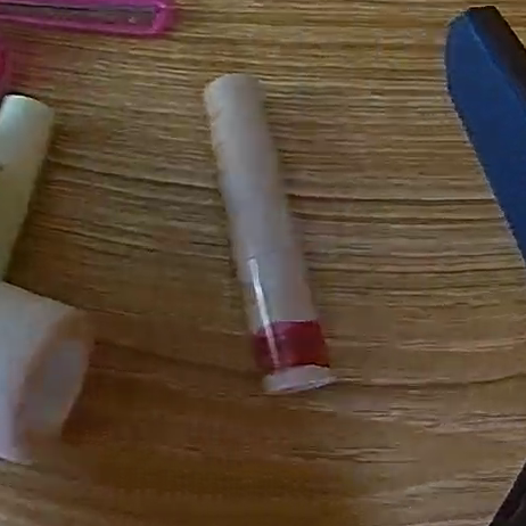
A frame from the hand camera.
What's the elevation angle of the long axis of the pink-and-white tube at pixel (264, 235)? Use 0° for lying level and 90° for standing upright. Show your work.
Ends: upper (226, 74); lower (303, 392)
Axis, lower to upper (right, down, forward): [-0.22, -0.95, 0.23]
Up: [-0.07, -0.25, -0.97]
Result: 2 deg
